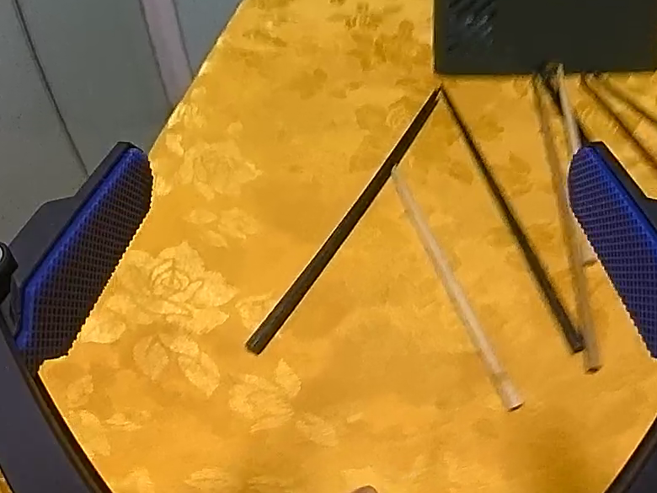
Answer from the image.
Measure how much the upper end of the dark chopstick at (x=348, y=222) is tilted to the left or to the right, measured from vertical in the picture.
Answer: 36° right
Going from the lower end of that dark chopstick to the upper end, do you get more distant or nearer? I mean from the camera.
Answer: More distant
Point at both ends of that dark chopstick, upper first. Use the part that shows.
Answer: (x=441, y=87) and (x=250, y=351)
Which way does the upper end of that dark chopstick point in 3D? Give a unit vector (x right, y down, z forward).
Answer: (0.51, -0.71, 0.49)
